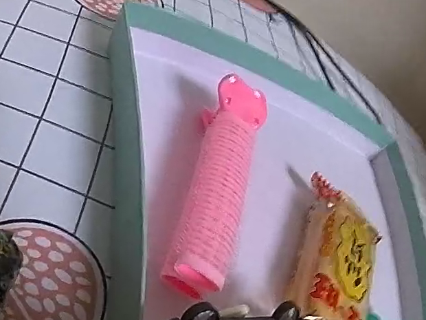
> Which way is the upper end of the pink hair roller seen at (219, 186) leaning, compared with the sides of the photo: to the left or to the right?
Right
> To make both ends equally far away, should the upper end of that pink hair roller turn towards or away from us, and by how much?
Turn it towards us by 44 degrees
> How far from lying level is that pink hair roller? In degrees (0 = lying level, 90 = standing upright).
3 degrees
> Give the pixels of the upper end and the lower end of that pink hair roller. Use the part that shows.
(243, 76) and (182, 294)
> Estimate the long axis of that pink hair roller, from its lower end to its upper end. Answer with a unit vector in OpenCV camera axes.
[0.23, -0.69, 0.69]
